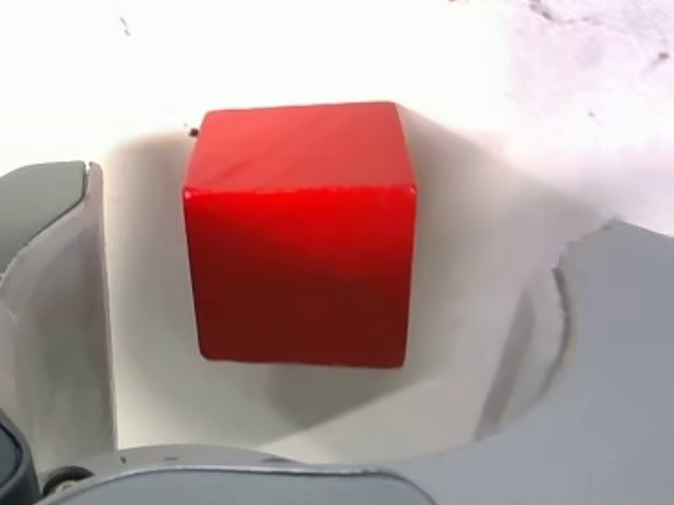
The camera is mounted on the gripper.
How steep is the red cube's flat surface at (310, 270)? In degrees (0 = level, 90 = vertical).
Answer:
2°.
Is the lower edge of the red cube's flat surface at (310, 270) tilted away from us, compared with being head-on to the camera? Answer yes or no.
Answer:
Yes.
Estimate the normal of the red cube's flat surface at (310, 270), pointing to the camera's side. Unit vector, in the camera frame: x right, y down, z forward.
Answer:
[0.02, 0.50, -0.87]
